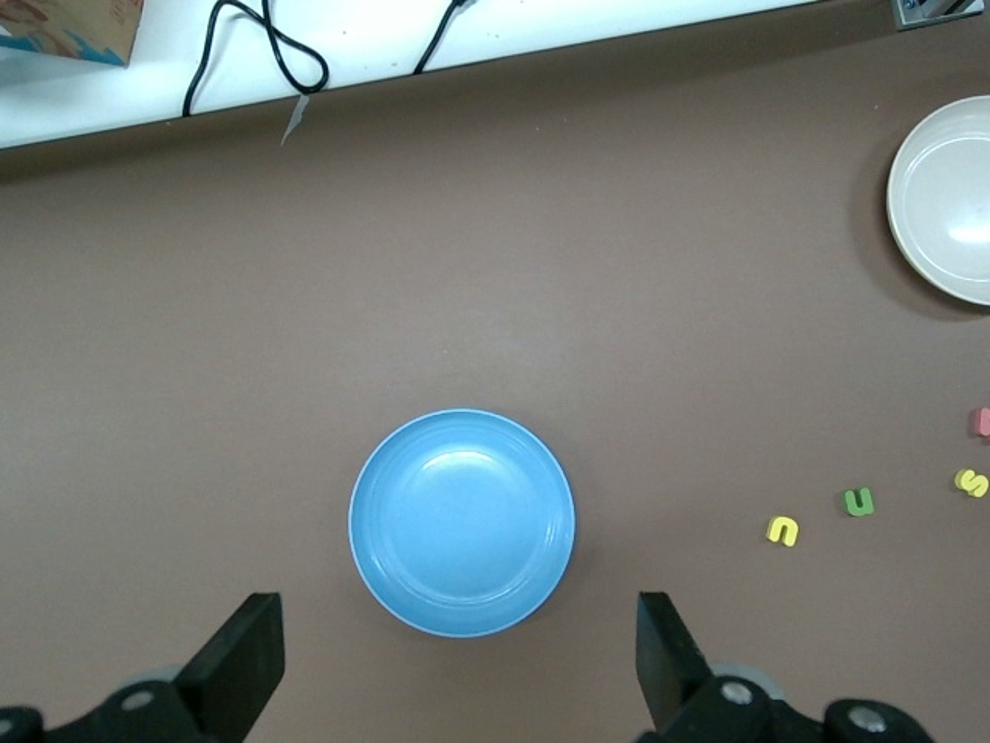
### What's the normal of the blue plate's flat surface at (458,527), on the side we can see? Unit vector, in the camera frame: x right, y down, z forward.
(-0.01, -0.11, -0.99)

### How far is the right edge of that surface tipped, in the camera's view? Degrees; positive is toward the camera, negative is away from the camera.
4

